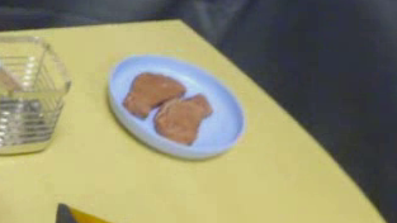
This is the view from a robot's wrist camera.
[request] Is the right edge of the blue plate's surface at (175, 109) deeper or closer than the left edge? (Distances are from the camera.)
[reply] Deeper
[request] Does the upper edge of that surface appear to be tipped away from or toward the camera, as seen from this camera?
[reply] Away
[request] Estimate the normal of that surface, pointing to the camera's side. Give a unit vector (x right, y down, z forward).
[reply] x=0.43, y=-0.71, z=-0.56
